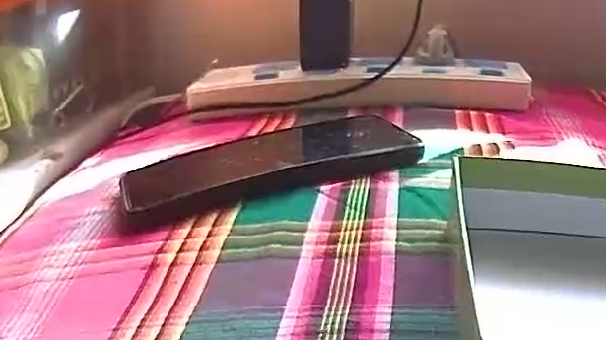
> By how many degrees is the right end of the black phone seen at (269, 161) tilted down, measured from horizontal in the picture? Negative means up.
-12
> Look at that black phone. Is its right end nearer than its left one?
No.
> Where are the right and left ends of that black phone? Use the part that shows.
(421, 136) and (121, 202)
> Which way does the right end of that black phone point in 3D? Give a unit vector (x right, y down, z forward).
(0.95, -0.17, 0.25)
